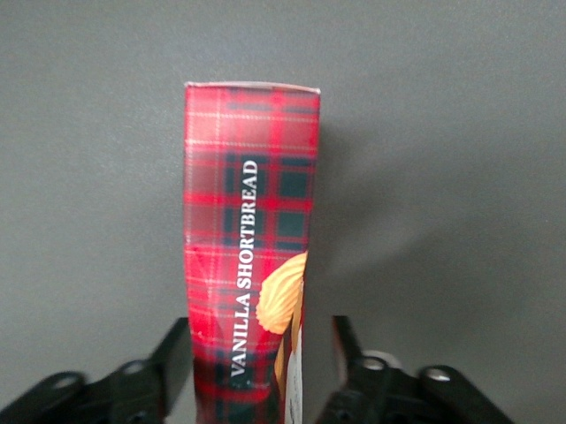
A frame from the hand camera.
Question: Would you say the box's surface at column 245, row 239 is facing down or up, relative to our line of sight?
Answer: Down.

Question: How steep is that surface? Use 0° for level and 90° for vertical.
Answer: 4°.

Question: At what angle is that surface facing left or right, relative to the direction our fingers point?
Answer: 0°.

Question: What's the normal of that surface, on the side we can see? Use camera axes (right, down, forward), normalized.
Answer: x=-0.01, y=0.09, z=-1.00

